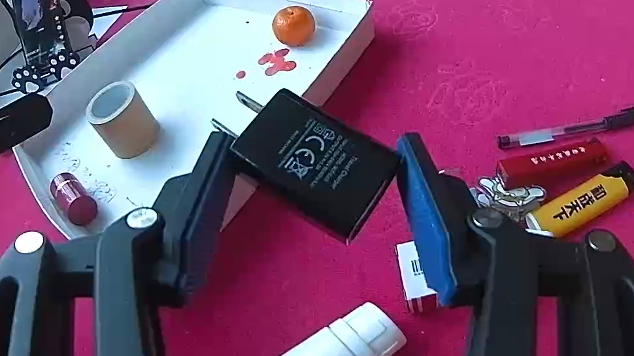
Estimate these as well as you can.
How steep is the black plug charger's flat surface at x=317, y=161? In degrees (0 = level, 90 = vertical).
22°

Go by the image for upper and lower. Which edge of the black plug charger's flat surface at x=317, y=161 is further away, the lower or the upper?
upper

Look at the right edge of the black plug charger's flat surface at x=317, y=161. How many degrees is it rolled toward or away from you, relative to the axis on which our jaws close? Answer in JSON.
{"direction": "none", "degrees": 0}

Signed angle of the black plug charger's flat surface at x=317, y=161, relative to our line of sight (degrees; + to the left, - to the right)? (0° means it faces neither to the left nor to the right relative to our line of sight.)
0

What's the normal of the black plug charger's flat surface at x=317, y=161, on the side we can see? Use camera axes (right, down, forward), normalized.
x=0.00, y=-0.24, z=-0.97

